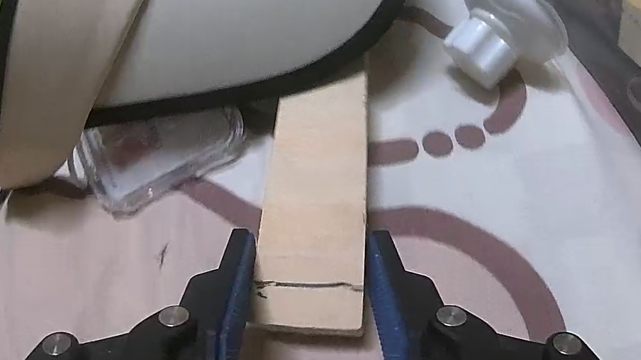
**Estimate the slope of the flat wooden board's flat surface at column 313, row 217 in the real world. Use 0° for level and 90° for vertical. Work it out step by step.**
Normal (right, down, forward): x=-0.15, y=-0.48, z=-0.86
Up: x=-0.17, y=-0.55, z=-0.82
Result: 5 deg

